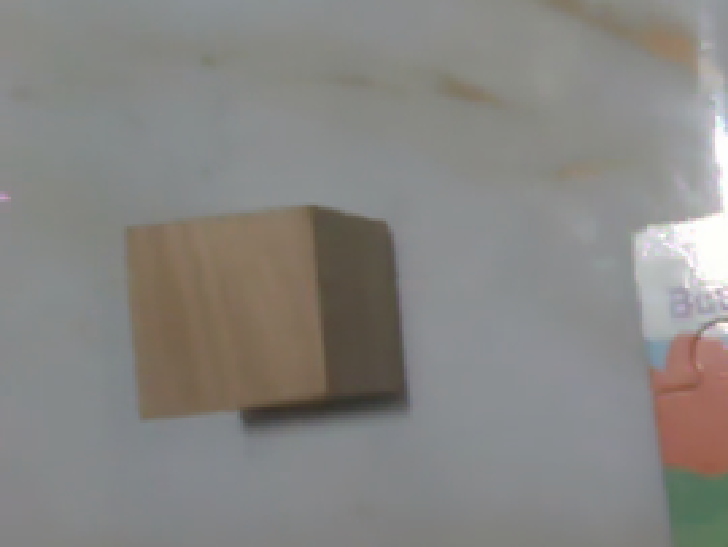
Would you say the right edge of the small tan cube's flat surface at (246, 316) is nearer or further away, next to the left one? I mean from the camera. nearer
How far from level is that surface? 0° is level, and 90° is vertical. 2 deg
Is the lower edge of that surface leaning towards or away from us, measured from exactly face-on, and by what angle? away by 3 deg
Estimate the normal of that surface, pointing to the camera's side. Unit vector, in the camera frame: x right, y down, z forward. x=-0.35, y=0.01, z=-0.94
